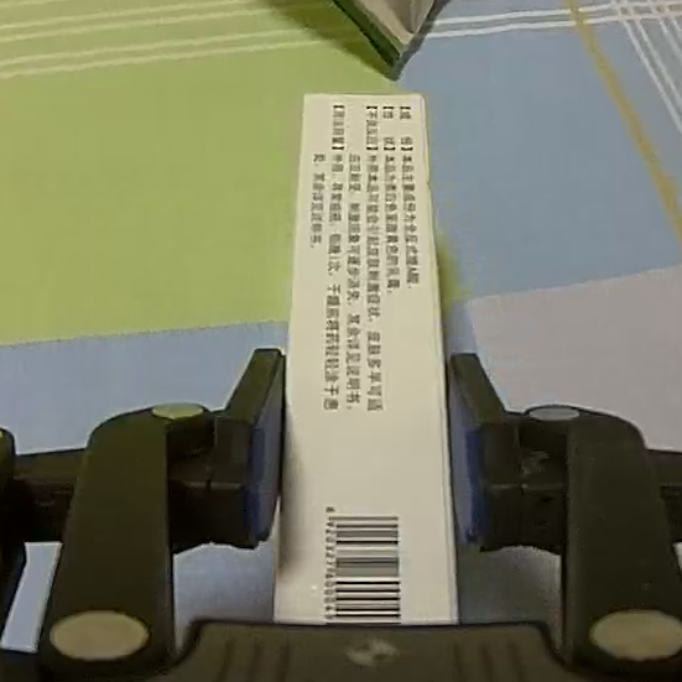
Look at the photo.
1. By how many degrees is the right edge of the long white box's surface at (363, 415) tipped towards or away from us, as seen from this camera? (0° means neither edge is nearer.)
0 degrees.
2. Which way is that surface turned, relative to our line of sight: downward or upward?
Up.
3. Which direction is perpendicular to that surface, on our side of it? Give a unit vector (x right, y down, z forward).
x=-0.01, y=-0.49, z=-0.87
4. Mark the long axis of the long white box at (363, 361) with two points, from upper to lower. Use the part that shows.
(353, 93) and (373, 626)
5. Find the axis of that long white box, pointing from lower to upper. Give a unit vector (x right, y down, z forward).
x=-0.02, y=-0.87, z=0.49
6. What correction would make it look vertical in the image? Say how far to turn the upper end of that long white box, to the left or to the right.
Turn it right by 2 degrees.
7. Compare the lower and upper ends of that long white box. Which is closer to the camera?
Lower.
